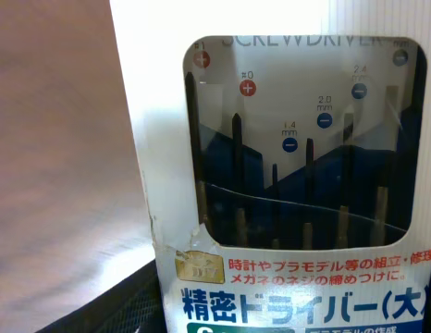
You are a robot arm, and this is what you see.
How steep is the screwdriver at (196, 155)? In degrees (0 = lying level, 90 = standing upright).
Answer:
6°
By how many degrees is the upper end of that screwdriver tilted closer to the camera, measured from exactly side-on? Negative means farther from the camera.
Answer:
14
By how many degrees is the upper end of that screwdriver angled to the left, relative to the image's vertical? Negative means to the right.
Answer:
5
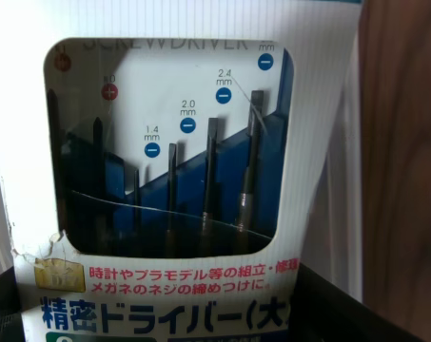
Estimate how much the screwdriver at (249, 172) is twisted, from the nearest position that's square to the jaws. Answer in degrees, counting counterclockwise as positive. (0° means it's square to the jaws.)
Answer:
-4
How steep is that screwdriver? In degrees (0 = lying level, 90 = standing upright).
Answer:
7°
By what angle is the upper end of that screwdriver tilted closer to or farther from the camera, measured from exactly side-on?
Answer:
closer by 5°
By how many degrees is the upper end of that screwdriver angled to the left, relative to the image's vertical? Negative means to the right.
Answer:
-6
